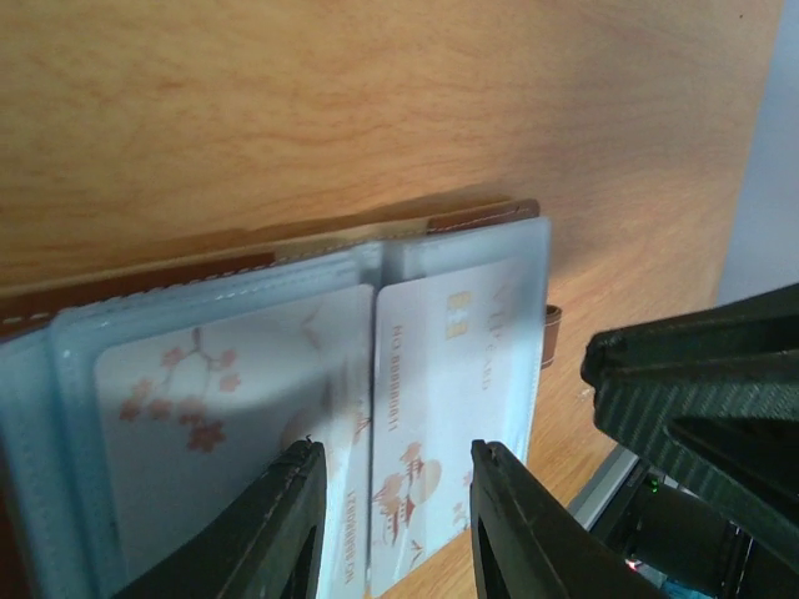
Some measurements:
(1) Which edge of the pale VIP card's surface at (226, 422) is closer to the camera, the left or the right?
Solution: the left edge
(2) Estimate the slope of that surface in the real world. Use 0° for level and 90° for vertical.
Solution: 1°
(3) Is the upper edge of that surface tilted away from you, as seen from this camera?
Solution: no
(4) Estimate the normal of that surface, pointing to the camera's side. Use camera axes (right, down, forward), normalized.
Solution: (0.75, 0.21, -0.62)
